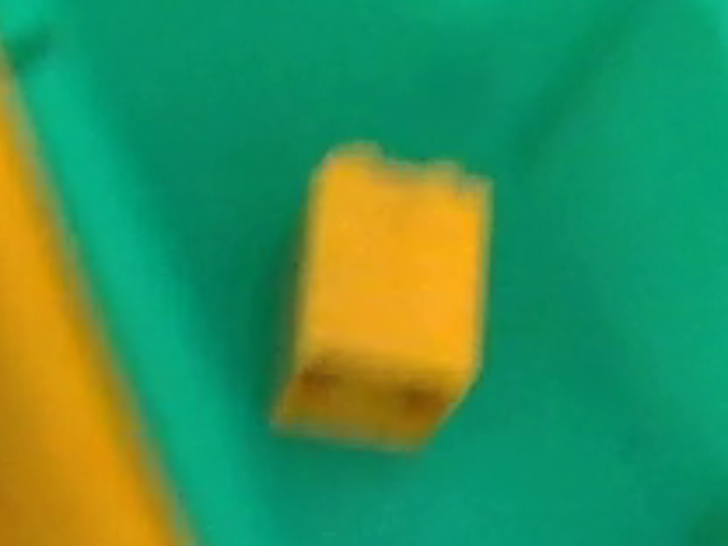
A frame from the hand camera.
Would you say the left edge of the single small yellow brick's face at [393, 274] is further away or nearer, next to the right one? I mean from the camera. nearer
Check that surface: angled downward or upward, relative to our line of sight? upward
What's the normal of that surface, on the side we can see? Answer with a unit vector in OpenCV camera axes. [0.23, -0.44, -0.87]
